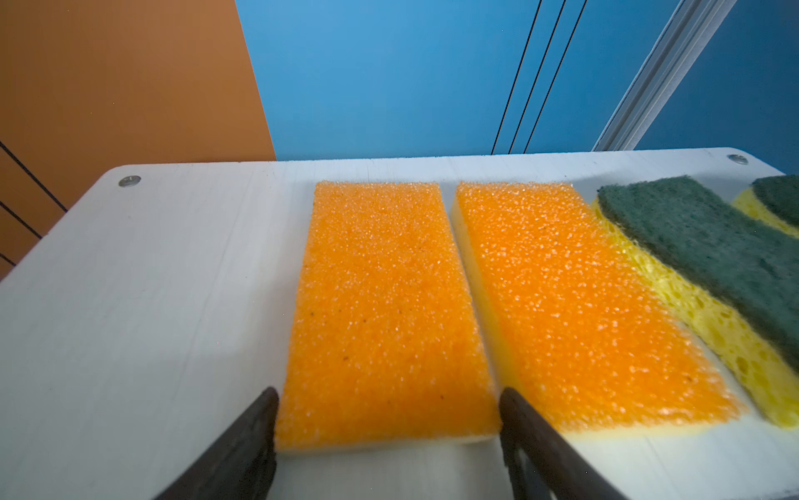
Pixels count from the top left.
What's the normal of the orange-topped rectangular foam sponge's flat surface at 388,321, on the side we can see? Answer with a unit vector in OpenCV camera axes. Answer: x=0.08, y=-0.68, z=-0.73
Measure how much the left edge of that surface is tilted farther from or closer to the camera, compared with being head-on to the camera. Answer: 3° closer
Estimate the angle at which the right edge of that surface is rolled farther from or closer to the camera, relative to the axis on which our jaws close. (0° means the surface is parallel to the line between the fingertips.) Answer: 3° farther
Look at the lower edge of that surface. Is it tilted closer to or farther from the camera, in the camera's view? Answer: Closer
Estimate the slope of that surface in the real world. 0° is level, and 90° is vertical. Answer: 1°
